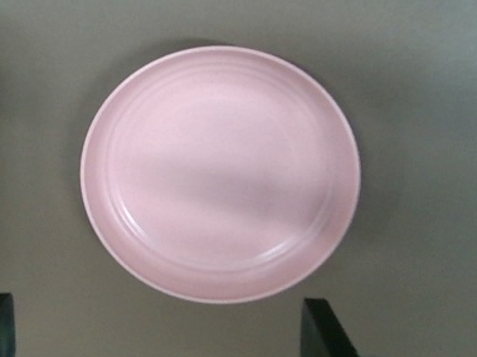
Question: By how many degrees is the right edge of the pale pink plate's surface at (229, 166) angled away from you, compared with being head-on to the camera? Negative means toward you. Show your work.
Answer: Normal (right, down, forward): (0.04, 0.39, -0.92)
Result: 1

